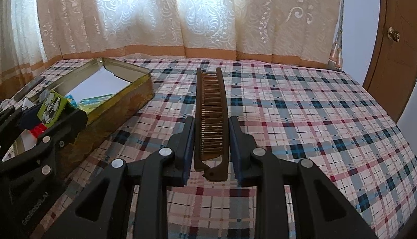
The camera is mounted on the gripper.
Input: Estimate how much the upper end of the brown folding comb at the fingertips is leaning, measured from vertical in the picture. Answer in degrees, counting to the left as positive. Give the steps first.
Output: Ends: upper [211, 67]; lower [210, 182]
Result: 0
